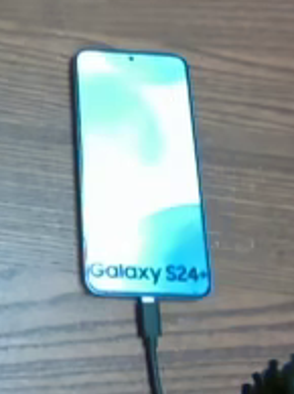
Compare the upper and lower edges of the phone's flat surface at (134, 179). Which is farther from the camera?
upper
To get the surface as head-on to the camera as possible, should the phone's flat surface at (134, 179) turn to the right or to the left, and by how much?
turn it 23 degrees left
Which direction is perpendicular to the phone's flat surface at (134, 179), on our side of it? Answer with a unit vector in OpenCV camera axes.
x=0.39, y=-0.27, z=-0.88
